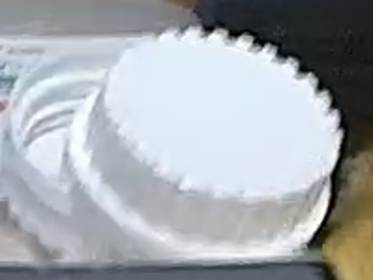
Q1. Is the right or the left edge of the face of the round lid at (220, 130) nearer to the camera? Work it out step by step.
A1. Normal (right, down, forward): [0.27, -0.68, -0.68]
Result: the left edge

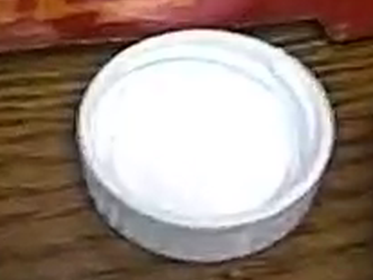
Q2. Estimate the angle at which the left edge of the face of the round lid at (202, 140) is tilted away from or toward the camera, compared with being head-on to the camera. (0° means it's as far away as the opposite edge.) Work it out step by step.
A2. Normal (right, down, forward): [0.08, -0.52, -0.85]
Result: toward the camera by 6°

